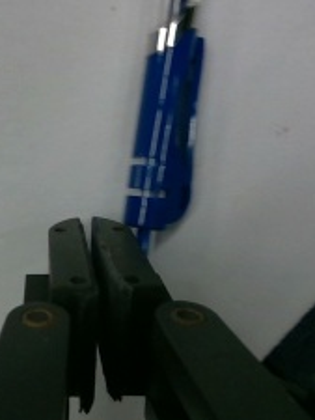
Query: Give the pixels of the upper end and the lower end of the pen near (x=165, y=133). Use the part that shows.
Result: (x=183, y=0) and (x=149, y=249)
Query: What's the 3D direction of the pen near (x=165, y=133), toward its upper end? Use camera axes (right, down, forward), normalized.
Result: [0.13, -0.99, -0.01]
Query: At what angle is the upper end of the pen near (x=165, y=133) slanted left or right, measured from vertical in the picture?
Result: Right by 8 degrees.
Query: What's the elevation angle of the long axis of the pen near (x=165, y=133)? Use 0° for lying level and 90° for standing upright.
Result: 1 degree.
